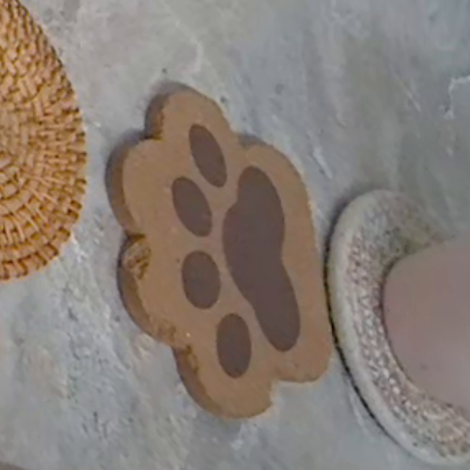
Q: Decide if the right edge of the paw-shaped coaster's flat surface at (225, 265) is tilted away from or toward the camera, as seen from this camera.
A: Away from the camera
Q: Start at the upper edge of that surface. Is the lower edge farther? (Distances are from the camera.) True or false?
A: False
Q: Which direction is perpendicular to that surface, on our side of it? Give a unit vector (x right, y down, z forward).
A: x=0.85, y=-0.12, z=-0.51
